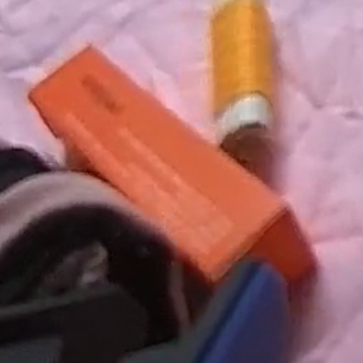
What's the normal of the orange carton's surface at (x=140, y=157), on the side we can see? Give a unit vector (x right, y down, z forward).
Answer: (-0.39, -0.60, -0.70)
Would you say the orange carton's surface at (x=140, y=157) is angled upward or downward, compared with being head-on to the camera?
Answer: Upward.
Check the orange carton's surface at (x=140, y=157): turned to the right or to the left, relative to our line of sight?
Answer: To the left.
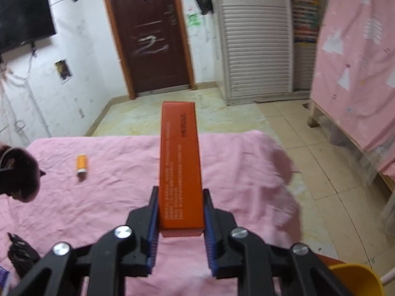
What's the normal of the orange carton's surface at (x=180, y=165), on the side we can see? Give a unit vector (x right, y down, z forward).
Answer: (0.08, -0.56, -0.82)
